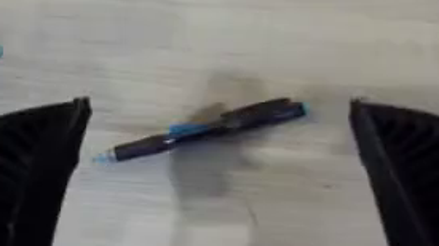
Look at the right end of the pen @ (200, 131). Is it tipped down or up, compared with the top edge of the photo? up
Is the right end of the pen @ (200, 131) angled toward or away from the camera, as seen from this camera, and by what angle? toward the camera by 6°
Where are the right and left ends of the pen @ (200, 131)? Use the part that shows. (304, 103) and (95, 161)
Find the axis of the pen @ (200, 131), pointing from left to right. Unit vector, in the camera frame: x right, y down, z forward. [0.96, -0.27, -0.07]
